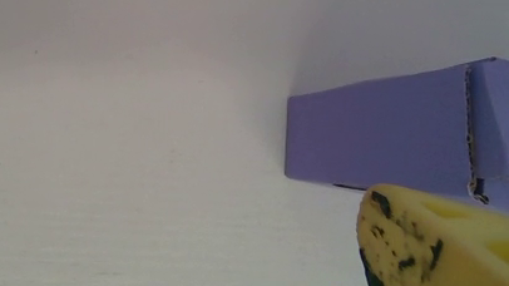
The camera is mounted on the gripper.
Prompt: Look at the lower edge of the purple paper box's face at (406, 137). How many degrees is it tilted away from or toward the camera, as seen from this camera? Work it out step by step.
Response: Normal (right, down, forward): x=-0.86, y=-0.09, z=-0.51
Result: toward by 7 degrees

